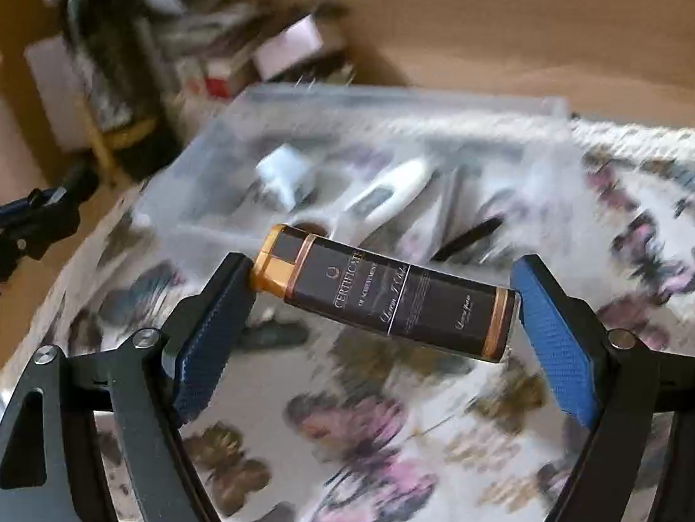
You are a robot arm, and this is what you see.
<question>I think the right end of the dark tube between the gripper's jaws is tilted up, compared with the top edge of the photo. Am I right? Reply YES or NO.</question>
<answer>NO</answer>
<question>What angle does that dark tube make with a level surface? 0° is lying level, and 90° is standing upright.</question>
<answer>12°.</answer>
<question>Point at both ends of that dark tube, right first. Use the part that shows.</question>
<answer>[509, 331] and [256, 254]</answer>
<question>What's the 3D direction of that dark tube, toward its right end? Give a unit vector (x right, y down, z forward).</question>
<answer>[0.94, 0.31, -0.13]</answer>
